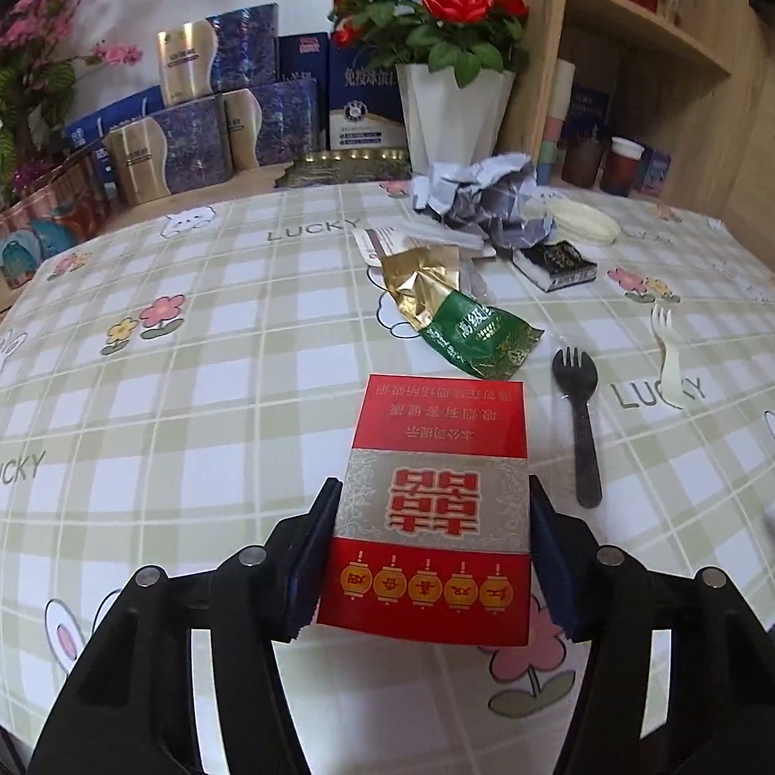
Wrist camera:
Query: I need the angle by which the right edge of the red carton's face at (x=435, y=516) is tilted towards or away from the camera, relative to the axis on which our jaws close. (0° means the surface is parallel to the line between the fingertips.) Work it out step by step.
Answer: Normal (right, down, forward): [-0.05, -0.68, -0.73]
Line between the fingertips: [1.00, 0.01, -0.10]
Result: away by 1 degree
